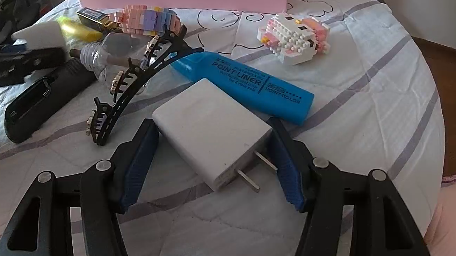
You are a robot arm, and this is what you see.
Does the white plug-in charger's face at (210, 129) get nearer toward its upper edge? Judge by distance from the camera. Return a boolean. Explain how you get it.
Normal (right, down, forward): x=-0.01, y=-0.53, z=-0.85
Result: false
